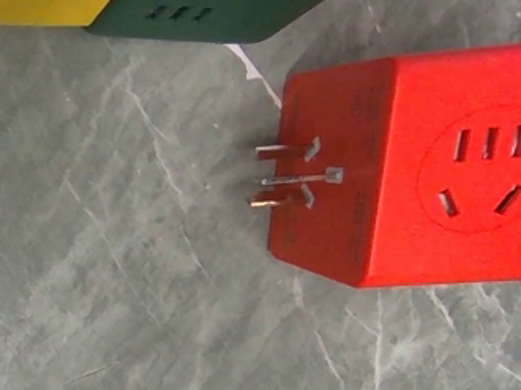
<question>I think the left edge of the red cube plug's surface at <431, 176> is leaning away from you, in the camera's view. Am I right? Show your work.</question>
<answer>Normal (right, down, forward): [0.41, 0.10, -0.91]
Result: No</answer>
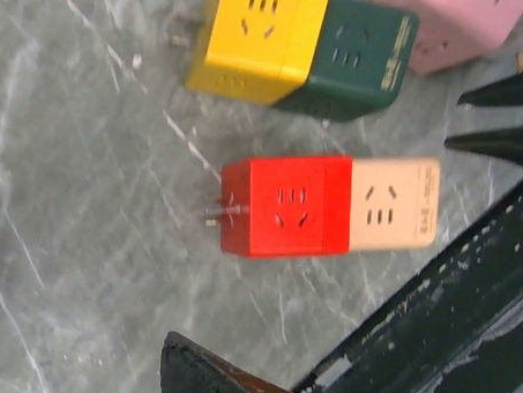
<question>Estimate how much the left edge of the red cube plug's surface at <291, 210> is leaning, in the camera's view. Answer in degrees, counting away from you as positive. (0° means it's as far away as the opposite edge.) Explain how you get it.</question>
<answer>Normal (right, down, forward): [0.35, -0.03, -0.94]
Result: -23</answer>
